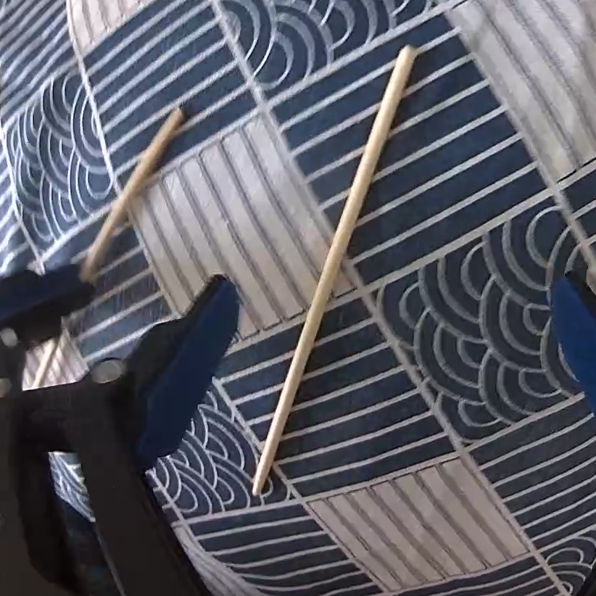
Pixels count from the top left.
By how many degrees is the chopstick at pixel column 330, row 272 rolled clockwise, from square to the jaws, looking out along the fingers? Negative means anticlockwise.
20

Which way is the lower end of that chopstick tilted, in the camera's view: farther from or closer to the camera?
farther

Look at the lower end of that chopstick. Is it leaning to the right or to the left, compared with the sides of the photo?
left

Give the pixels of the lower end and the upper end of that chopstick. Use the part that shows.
column 254, row 494 and column 410, row 46

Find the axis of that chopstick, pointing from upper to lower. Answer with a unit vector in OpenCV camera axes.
x=-0.30, y=0.89, z=0.33

